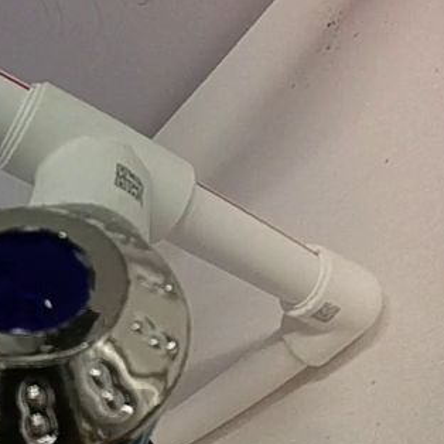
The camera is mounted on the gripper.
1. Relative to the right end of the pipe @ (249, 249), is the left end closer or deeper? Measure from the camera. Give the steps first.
Ends: left (183, 209); right (314, 288)
Axis, right to left (right, down, forward): [-0.72, -0.43, -0.54]
Result: closer
